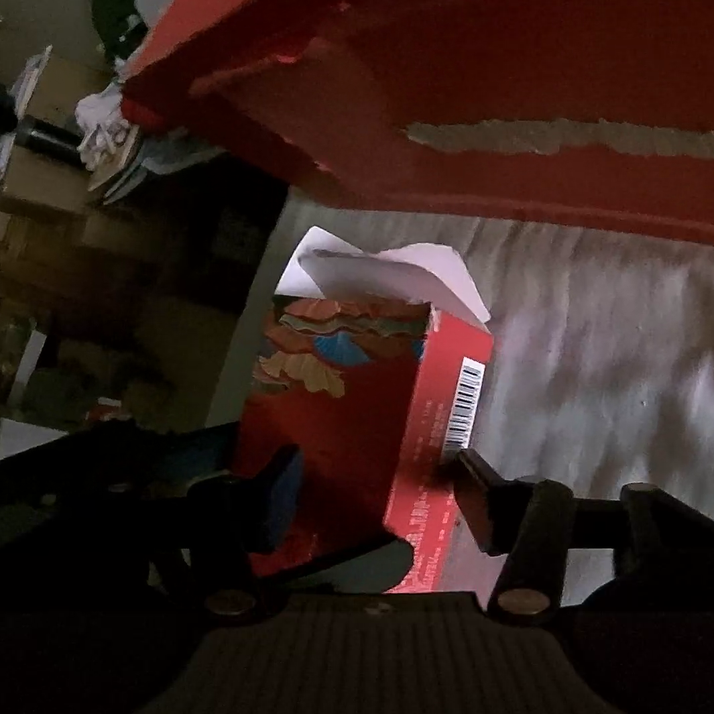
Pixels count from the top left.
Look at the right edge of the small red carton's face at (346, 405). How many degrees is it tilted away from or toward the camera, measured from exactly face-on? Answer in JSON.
{"direction": "toward", "degrees": 44}
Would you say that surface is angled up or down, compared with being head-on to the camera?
Up.
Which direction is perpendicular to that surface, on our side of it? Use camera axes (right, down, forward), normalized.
x=-0.67, y=-0.19, z=-0.72
